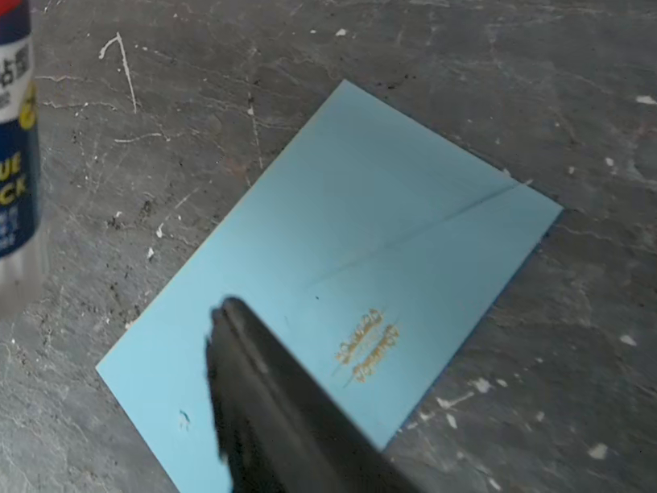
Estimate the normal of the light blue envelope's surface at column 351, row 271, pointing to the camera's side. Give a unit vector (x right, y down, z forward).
x=0.01, y=-0.30, z=-0.96
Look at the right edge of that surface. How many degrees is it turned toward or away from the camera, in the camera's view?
2 degrees away from the camera
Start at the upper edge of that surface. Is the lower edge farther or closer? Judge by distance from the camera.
Closer
